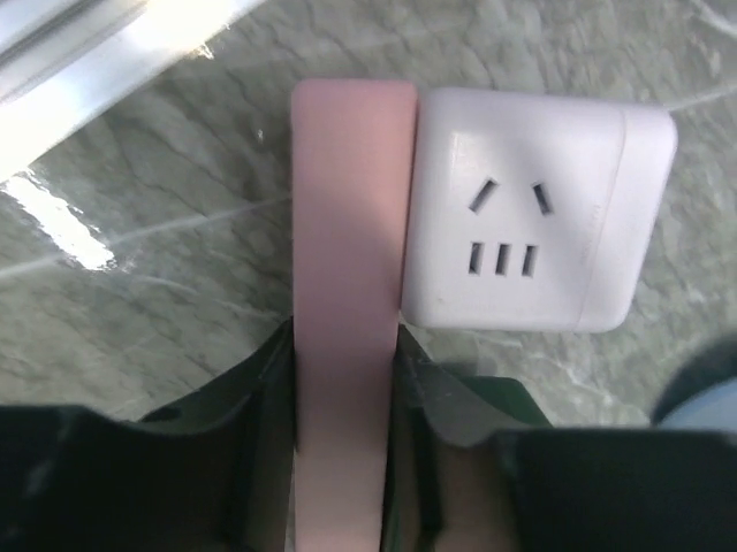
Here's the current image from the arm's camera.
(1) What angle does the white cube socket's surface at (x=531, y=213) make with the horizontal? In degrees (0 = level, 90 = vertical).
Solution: 15 degrees.
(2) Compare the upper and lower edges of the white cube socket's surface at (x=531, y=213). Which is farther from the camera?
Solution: Lower.
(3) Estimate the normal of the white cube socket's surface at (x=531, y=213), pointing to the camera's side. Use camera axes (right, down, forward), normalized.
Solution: [0.04, 0.36, -0.93]
